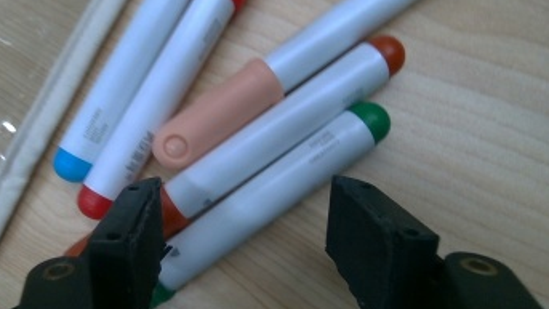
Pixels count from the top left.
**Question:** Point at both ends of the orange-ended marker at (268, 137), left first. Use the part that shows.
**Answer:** (153, 218) and (401, 43)

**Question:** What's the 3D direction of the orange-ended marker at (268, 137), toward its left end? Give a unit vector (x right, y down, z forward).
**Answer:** (-0.81, 0.57, -0.14)

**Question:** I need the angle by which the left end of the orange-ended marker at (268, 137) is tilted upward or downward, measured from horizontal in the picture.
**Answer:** 35 deg down

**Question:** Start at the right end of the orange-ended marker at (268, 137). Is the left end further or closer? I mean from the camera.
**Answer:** Closer

